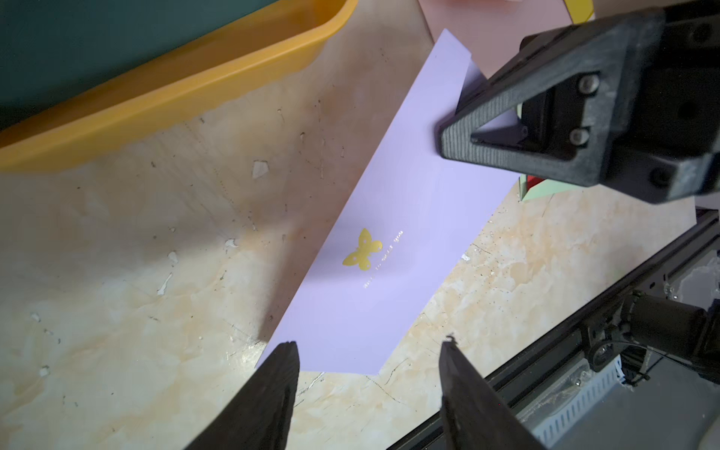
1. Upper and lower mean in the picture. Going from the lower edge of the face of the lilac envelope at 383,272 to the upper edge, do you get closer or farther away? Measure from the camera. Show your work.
Normal (right, down, forward): [0.21, 0.45, -0.87]
Result: Closer
